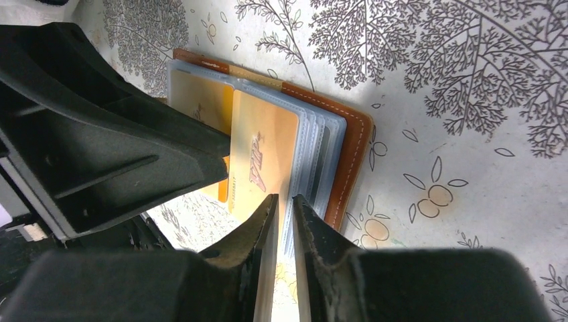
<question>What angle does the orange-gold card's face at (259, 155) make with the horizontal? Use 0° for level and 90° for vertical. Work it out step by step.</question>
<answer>Normal (right, down, forward): (-0.67, 0.23, -0.70)
Up: (-0.66, 0.26, -0.71)
Result: 1°</answer>
